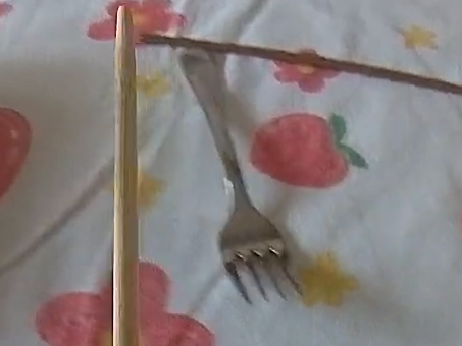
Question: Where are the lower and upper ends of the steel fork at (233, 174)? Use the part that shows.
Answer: (268, 302) and (195, 48)

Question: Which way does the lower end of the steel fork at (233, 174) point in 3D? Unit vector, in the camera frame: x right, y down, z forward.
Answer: x=0.20, y=0.71, z=-0.67

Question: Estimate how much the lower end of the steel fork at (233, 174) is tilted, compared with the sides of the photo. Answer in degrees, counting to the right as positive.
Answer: 16

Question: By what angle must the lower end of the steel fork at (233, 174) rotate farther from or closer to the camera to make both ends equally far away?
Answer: turn it 44 deg farther from the camera

